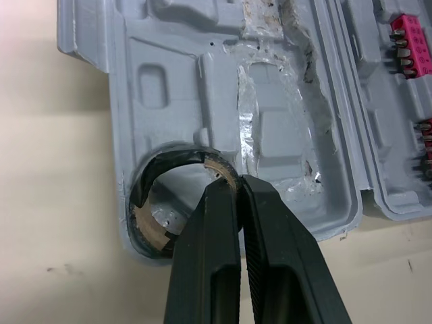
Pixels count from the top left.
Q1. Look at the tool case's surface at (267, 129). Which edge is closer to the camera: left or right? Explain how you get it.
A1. Normal (right, down, forward): x=0.29, y=-0.14, z=-0.95
Result: left

